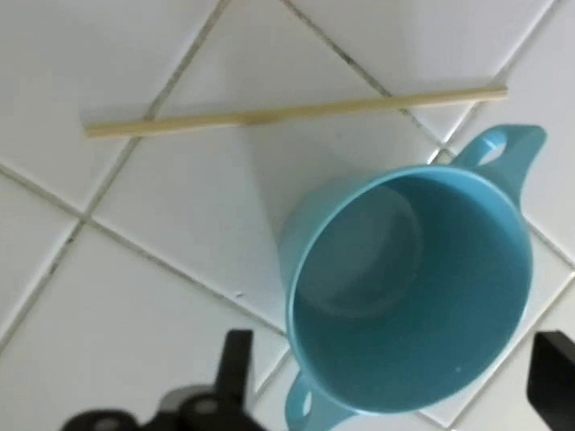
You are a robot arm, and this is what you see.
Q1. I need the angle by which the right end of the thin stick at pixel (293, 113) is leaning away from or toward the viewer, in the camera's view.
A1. Away from the viewer by 18 degrees

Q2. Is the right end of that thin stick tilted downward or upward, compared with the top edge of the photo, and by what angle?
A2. Upward by 6 degrees

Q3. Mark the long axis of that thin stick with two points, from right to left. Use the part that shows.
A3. (506, 91) and (86, 134)

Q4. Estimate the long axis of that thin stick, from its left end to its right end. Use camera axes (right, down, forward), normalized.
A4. [0.96, -0.14, 0.25]

